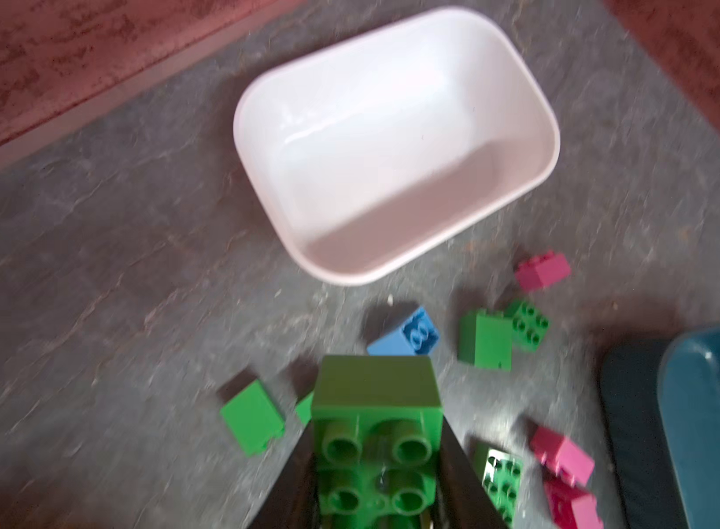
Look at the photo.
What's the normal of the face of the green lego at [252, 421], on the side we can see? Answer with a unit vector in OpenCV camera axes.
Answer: x=0.11, y=-0.19, z=-0.98
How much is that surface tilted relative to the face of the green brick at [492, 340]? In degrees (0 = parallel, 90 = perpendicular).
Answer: 2 degrees.
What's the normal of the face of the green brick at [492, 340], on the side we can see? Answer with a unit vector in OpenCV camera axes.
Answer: x=0.08, y=-0.20, z=-0.98
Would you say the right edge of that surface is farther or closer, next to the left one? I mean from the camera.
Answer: Farther.
